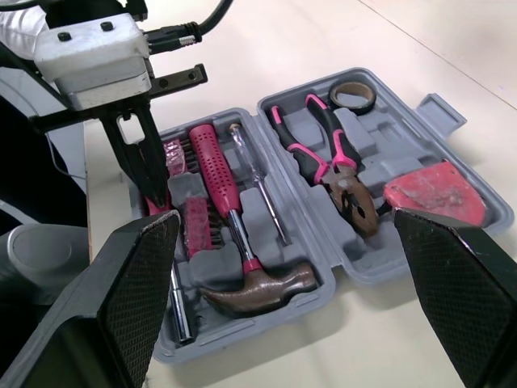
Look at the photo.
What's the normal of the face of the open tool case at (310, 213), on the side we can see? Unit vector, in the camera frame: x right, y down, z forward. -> (-0.11, -0.59, -0.80)
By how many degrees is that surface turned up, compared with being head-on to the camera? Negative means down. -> 33
